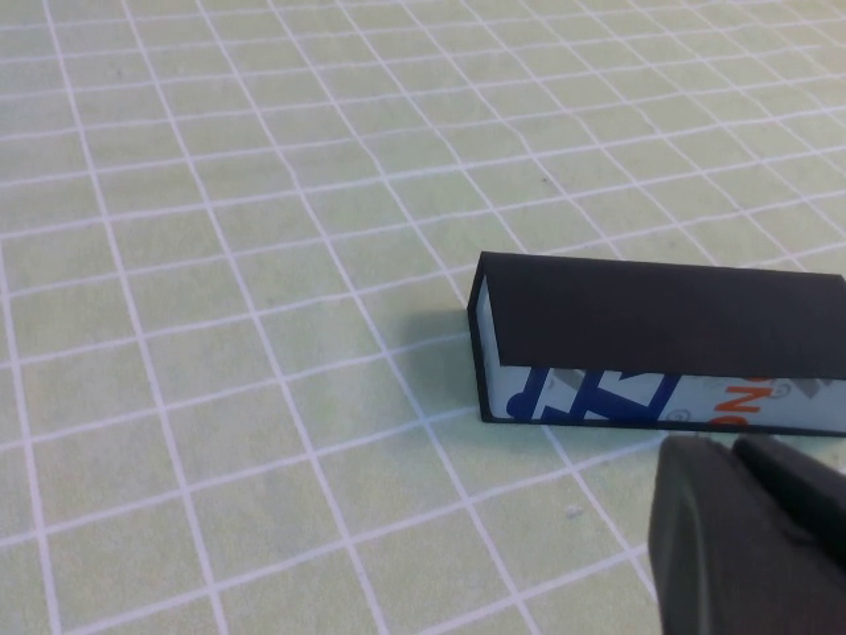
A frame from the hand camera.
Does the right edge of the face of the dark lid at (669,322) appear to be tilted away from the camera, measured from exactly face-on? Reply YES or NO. YES
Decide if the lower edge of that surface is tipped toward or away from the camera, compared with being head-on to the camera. Toward.
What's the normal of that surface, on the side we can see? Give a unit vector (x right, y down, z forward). x=0.14, y=-0.65, z=-0.74
